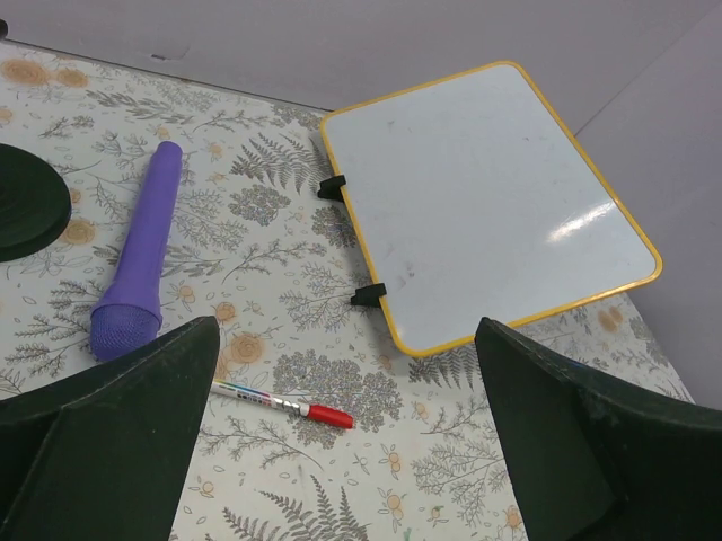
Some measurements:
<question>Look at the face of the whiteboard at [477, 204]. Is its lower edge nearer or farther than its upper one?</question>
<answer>nearer</answer>
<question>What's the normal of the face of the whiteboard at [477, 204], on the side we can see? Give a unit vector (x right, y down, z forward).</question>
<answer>(-0.12, -0.45, -0.89)</answer>
